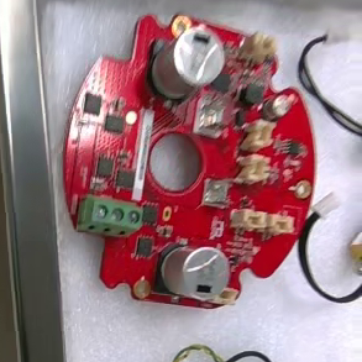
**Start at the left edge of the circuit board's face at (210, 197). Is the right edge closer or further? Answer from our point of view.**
Further.

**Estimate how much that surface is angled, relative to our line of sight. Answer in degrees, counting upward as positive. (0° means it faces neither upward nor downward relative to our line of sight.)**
1

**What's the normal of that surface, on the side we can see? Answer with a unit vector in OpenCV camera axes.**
[0.53, -0.04, -0.84]

